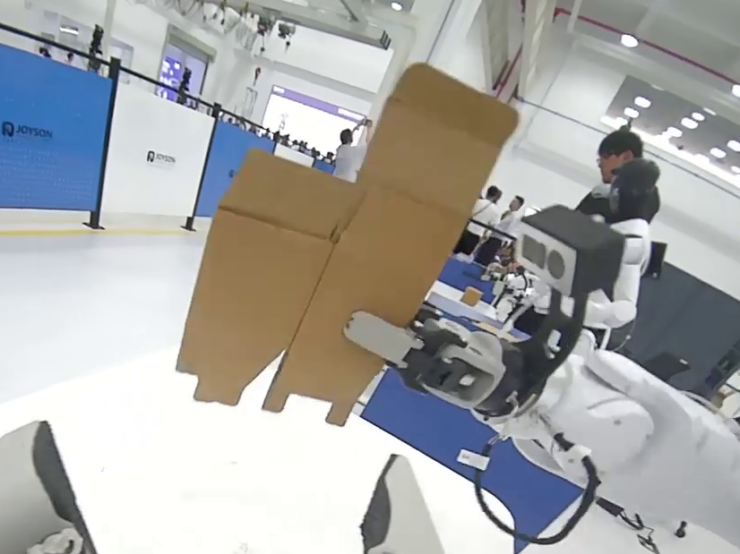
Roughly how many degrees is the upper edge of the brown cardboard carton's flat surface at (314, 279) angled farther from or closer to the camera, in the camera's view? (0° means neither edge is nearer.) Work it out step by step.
Normal (right, down, forward): x=0.32, y=0.37, z=-0.87
Result: Closer to the camera by 22 degrees
